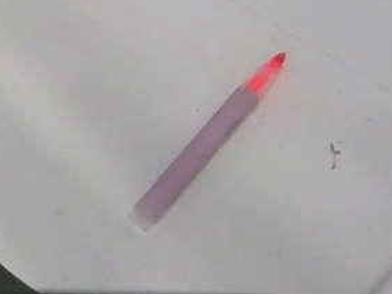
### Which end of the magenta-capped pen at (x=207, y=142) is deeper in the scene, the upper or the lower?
The upper end

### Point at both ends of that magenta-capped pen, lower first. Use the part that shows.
(x=135, y=224) and (x=284, y=53)

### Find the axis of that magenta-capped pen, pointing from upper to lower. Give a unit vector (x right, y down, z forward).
x=-0.60, y=0.76, z=-0.25

